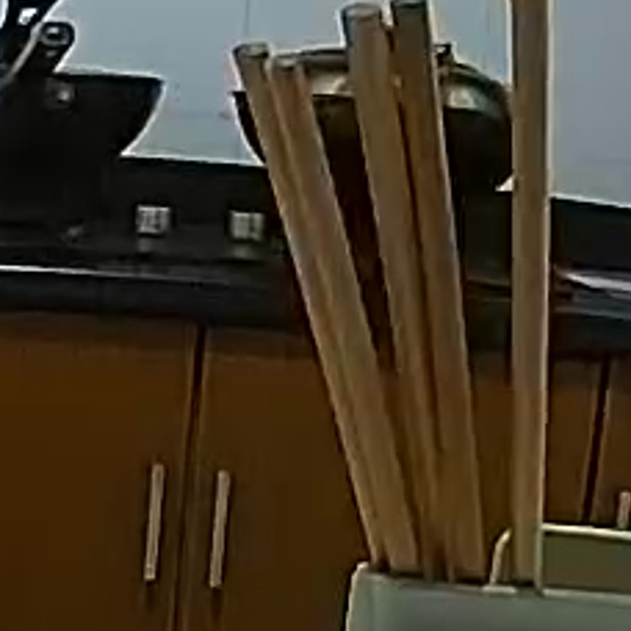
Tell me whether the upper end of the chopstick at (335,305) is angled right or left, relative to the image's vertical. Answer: Left
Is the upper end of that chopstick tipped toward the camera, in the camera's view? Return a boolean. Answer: True
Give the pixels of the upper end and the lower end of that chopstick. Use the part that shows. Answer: (263,41) and (402,573)
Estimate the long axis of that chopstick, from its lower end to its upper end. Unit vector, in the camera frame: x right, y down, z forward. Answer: x=-0.23, y=-0.88, z=-0.43
